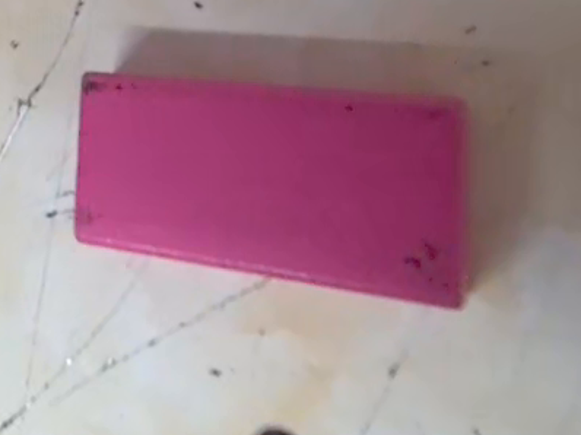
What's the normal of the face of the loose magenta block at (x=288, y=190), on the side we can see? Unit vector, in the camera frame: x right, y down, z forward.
[-0.20, 0.08, -0.98]
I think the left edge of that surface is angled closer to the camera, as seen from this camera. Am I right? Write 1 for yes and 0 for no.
0
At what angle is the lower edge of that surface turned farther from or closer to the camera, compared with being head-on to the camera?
Farther by 4 degrees.
